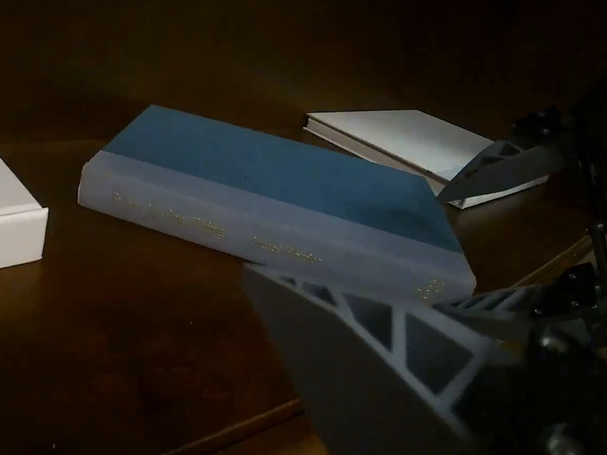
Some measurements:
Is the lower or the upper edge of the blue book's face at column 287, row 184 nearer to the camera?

The lower edge

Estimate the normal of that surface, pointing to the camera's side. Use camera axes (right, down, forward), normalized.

x=0.30, y=-0.84, z=-0.45

